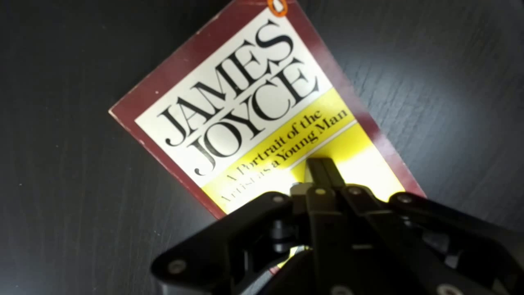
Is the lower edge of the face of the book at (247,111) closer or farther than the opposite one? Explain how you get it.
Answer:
Normal (right, down, forward): [0.02, 0.34, -0.94]
Result: Farther
